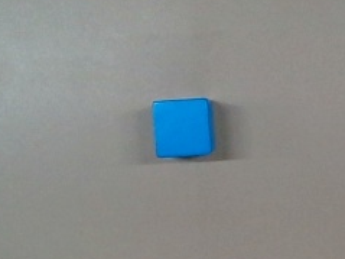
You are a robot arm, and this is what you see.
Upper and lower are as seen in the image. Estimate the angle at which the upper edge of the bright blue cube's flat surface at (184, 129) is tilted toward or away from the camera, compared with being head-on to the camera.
2 degrees away from the camera
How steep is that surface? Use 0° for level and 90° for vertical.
4 degrees
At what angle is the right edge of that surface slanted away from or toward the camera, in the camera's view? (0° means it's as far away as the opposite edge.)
7 degrees toward the camera
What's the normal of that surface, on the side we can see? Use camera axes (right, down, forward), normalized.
x=-0.14, y=-0.03, z=-0.99
